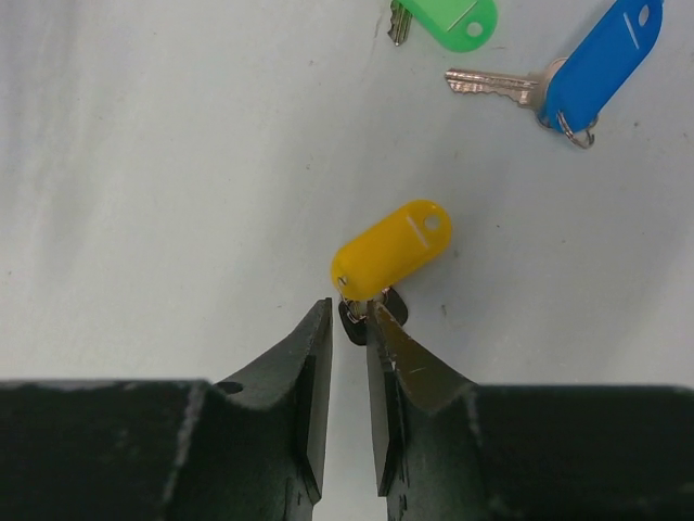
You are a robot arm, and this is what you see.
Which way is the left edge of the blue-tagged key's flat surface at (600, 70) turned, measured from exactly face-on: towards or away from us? towards
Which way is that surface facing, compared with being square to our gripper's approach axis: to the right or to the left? right
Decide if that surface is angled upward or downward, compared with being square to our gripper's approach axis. up
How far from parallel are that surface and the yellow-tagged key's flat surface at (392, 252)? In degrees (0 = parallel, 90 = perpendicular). 37°
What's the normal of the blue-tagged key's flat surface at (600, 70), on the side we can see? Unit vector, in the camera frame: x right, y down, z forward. [0.26, 0.30, -0.92]
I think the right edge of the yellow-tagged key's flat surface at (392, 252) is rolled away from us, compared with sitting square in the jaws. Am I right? no
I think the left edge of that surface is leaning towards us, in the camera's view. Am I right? no
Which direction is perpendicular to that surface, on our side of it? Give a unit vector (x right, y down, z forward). [-0.25, -0.06, -0.97]
